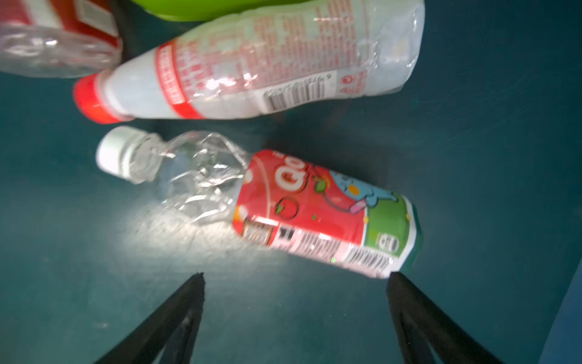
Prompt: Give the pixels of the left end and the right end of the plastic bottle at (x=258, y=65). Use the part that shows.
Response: (x=74, y=100) and (x=422, y=34)

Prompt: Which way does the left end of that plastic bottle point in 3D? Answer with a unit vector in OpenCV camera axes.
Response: x=-0.98, y=0.10, z=0.14

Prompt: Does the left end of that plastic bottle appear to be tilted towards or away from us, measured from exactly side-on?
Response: away from us

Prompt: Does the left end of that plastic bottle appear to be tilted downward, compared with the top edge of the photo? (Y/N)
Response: Y

